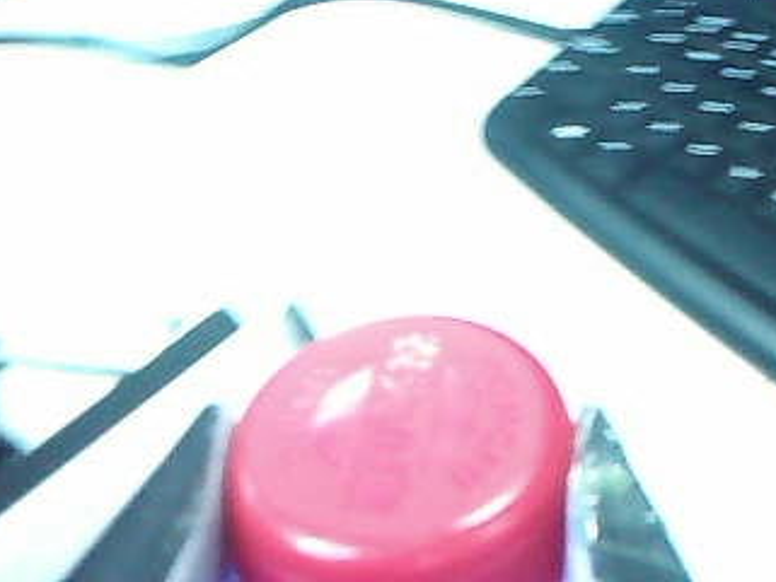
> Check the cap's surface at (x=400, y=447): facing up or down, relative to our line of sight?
Up.
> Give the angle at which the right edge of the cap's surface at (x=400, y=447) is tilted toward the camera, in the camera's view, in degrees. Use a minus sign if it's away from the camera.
5
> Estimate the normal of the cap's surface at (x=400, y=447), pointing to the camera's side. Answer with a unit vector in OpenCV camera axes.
x=-0.07, y=-0.75, z=-0.66
